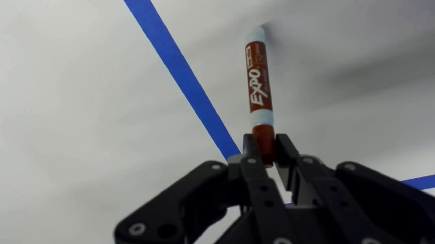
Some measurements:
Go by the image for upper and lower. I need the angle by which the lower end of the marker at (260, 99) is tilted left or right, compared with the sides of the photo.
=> right by 6°
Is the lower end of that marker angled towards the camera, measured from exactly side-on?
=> yes
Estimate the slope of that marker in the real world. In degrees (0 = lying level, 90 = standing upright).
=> 60°
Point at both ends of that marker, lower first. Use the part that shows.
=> (267, 167) and (253, 27)
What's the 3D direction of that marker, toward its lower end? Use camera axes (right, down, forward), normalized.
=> [0.01, 0.90, -0.44]
